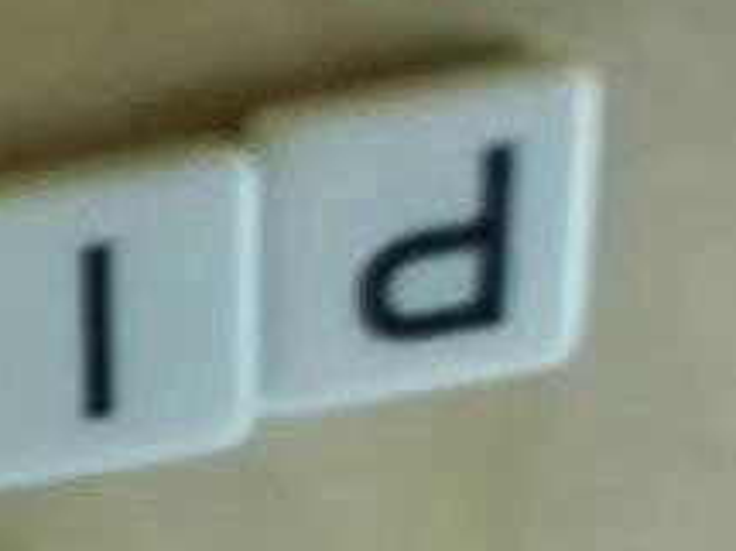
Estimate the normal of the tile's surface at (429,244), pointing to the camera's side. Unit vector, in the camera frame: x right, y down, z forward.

x=0.41, y=0.35, z=-0.84

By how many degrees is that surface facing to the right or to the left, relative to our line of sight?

27° right

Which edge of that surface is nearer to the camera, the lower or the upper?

upper

